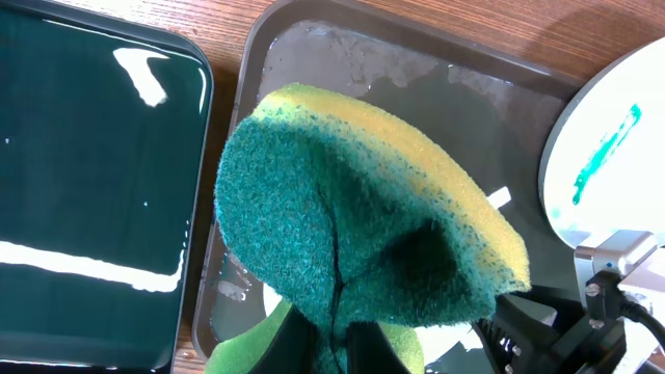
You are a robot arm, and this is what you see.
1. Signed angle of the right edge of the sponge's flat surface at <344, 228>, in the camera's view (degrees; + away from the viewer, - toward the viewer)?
-11
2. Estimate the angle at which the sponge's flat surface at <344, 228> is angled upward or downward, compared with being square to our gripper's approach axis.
16 degrees up
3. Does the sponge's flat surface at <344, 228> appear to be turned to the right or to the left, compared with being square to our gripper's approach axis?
Left
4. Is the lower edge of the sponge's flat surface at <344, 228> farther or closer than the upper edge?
Farther
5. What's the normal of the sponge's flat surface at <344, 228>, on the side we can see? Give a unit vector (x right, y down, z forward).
[-0.22, 0.16, -0.96]
